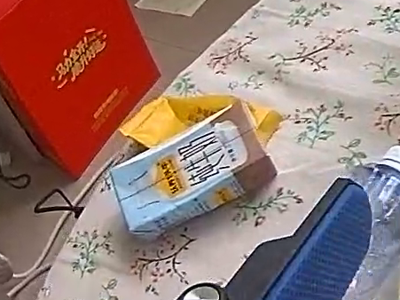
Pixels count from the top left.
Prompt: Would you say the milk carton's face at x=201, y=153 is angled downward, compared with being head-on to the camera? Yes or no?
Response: No

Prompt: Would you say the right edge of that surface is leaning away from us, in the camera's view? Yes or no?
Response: No

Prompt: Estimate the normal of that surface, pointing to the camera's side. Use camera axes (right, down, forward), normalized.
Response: (-0.32, -0.31, -0.90)

